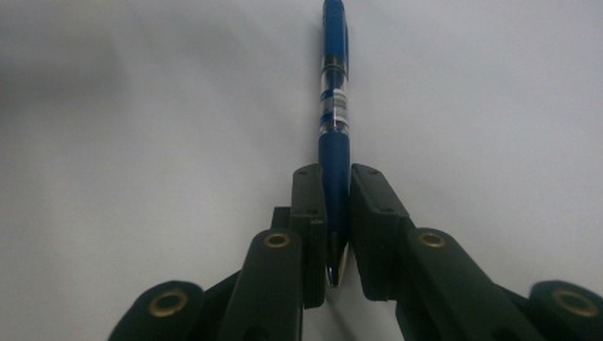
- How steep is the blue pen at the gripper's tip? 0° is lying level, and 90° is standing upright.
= 3 degrees
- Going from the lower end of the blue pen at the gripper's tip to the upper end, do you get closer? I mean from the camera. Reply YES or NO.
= NO
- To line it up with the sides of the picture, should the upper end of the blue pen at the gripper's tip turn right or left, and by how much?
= turn it right by 1 degree
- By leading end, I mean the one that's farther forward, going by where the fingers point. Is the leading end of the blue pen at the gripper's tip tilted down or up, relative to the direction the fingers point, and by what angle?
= up by 45 degrees
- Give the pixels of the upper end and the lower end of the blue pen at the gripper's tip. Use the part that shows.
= 332,0 and 337,286
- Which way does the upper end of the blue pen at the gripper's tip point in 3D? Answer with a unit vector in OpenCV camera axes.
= x=0.04, y=-0.88, z=0.47
